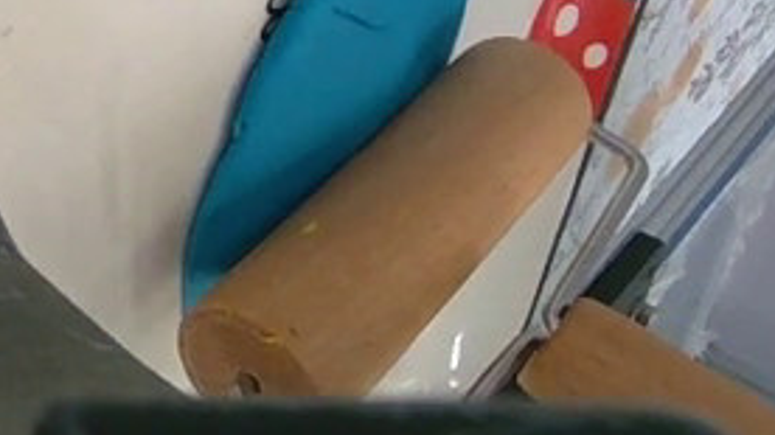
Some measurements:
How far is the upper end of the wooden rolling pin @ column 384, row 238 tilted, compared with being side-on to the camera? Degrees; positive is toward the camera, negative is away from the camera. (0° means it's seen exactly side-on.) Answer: -38
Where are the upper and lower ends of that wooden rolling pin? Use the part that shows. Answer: column 560, row 58 and column 216, row 409
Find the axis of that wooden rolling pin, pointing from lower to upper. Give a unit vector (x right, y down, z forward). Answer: x=0.55, y=-0.58, z=0.60
